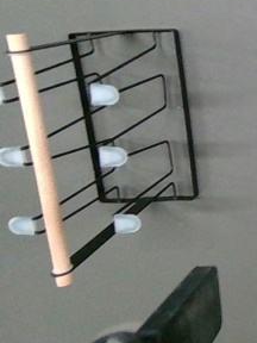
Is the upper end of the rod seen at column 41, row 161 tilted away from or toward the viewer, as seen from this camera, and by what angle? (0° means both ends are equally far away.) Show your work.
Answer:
Ends: upper column 16, row 34; lower column 66, row 285
Axis, lower to upper (right, down, forward): (-0.15, -0.94, -0.31)
Result: toward by 16°
